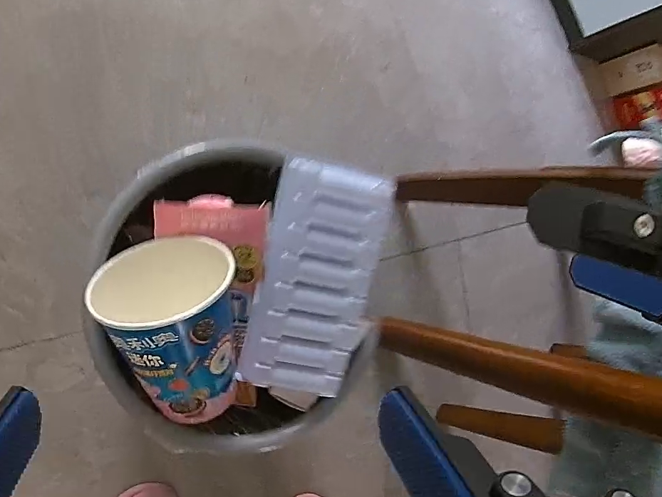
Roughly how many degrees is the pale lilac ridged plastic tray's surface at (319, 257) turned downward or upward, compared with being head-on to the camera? 5° down
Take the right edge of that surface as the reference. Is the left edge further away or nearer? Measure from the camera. nearer
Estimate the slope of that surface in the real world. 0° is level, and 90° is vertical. 14°
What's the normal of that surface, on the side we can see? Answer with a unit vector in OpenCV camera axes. (0.27, 0.06, -0.96)
